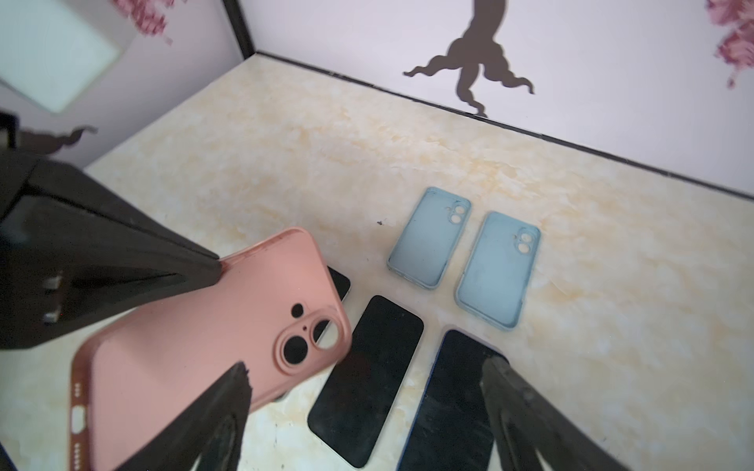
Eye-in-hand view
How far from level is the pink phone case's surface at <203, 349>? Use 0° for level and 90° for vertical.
15 degrees.

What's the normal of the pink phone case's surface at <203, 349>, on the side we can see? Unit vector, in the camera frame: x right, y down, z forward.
x=-0.07, y=-0.30, z=-0.95

